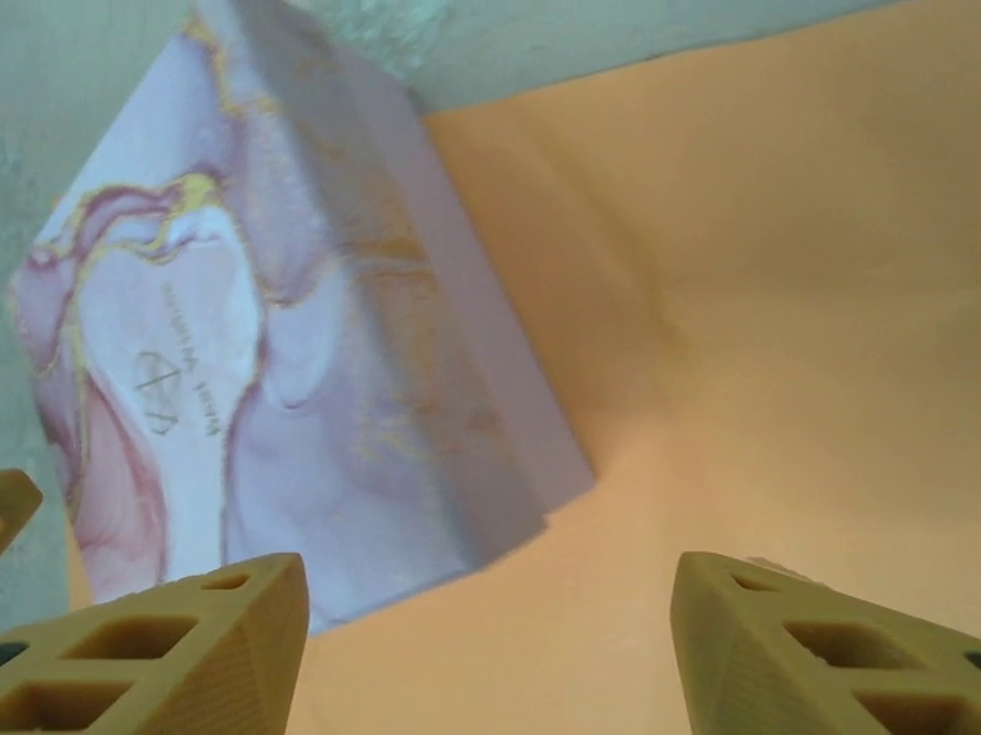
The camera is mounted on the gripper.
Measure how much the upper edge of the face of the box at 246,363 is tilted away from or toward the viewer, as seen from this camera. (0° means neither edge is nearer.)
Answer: 5 deg toward.
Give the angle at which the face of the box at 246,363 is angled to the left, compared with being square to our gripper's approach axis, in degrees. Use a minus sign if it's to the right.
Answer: 33
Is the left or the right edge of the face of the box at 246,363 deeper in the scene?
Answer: Left.
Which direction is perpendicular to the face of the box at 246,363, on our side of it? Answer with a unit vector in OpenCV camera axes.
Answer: [-0.53, 0.06, -0.85]
